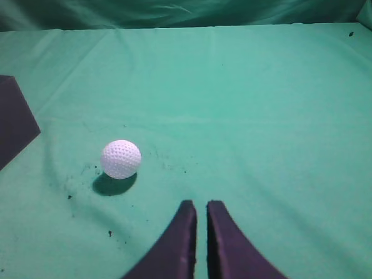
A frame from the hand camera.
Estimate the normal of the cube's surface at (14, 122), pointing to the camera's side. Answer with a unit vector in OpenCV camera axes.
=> x=0.95, y=0.13, z=-0.28
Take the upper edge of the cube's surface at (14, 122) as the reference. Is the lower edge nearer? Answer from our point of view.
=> nope
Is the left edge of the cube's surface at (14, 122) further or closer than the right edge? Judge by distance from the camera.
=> closer
